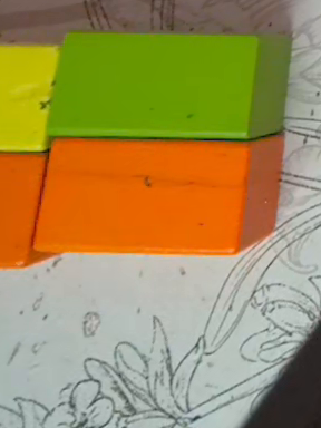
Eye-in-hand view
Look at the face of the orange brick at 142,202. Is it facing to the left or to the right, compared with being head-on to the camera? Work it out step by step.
Normal (right, down, forward): (-0.44, 0.11, -0.89)
Result: left
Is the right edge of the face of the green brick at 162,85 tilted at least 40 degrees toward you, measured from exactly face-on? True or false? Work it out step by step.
Normal (right, down, forward): (-0.44, 0.11, -0.89)
Result: false
